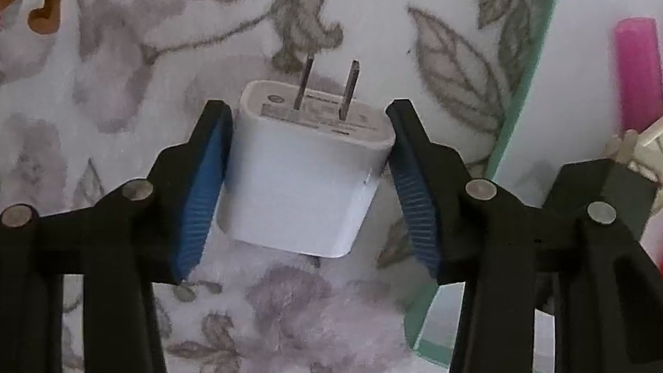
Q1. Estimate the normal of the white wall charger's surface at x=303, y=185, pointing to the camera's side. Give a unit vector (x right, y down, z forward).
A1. [0.02, 0.62, -0.79]

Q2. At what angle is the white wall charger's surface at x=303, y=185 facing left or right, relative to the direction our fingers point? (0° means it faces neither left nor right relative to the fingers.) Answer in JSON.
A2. {"direction": "left", "degrees": 3}

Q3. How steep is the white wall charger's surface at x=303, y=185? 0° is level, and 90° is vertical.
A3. 34 degrees

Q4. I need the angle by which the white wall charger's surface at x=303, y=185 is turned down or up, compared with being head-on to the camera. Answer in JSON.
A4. {"direction": "down", "degrees": 38}

